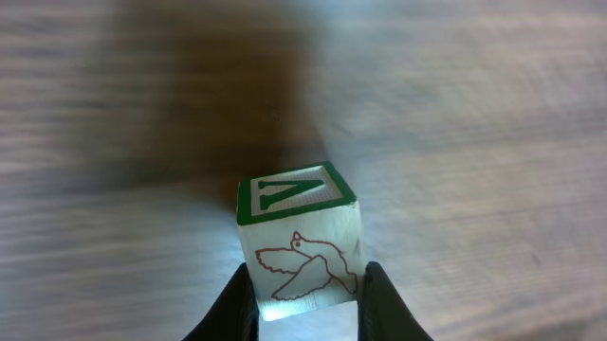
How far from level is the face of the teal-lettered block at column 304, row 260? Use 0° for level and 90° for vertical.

7 degrees

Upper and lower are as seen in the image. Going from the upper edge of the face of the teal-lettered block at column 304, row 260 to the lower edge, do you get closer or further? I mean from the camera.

Further

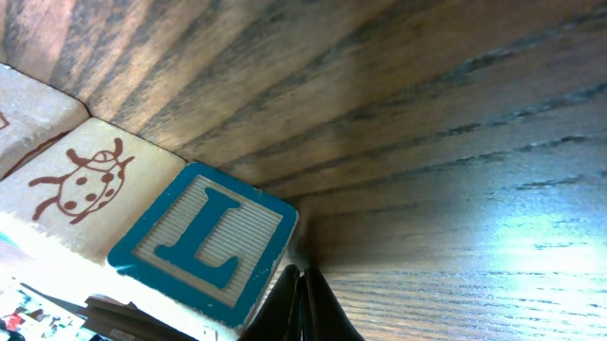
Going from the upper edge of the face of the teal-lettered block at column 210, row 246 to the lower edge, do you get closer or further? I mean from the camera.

Closer

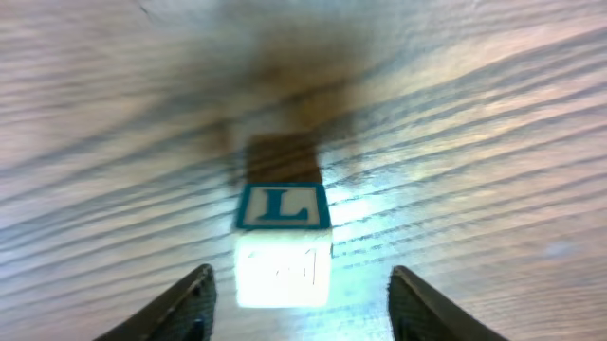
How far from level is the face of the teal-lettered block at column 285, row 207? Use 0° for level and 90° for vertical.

87 degrees

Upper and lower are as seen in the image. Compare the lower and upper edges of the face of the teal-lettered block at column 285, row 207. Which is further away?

Upper

